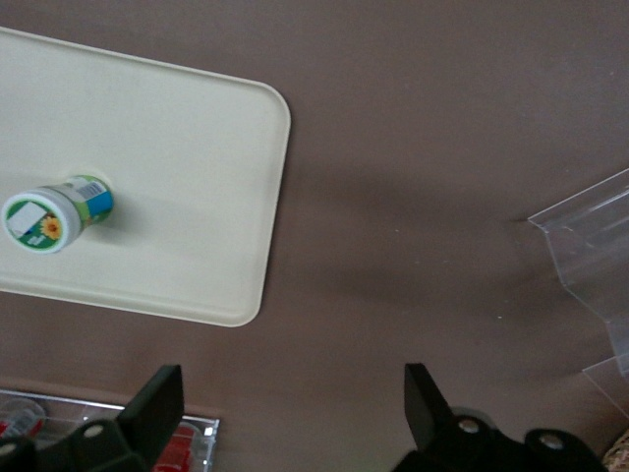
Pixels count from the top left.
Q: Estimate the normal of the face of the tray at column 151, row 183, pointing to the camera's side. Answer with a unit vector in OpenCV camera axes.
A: x=0.01, y=0.35, z=-0.94
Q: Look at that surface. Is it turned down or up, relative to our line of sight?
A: down
